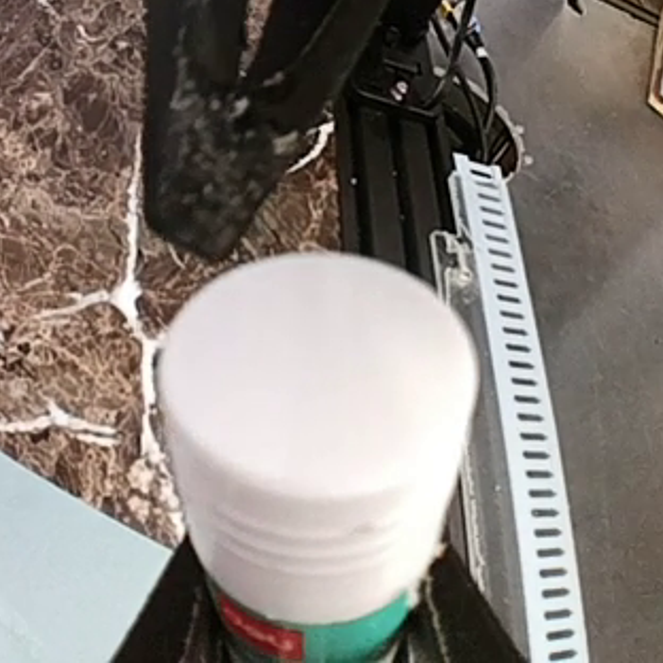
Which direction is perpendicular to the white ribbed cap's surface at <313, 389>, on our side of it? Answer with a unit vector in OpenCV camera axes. (0.07, -0.61, -0.79)
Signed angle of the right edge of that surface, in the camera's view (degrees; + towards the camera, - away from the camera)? -3
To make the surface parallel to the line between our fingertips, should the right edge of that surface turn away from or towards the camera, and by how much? Turn it 3° towards the camera
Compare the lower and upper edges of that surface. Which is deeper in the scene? Upper
